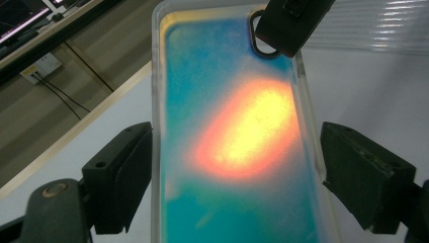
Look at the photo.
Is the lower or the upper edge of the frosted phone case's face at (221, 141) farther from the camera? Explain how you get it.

Normal (right, down, forward): [0.02, -0.25, -0.97]
Result: Upper

